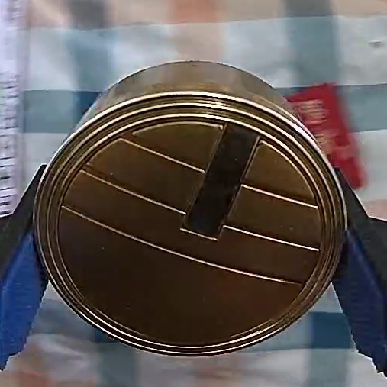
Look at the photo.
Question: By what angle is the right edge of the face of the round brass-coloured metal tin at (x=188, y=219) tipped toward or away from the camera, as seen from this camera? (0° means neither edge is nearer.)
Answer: 1° toward

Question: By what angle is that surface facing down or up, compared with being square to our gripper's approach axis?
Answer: 11° up

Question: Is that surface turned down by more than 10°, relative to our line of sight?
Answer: yep

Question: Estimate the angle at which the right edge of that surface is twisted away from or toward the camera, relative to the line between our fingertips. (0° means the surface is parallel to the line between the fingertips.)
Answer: 2° toward

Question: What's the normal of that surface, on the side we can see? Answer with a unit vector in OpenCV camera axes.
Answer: (-0.01, 0.36, -0.93)

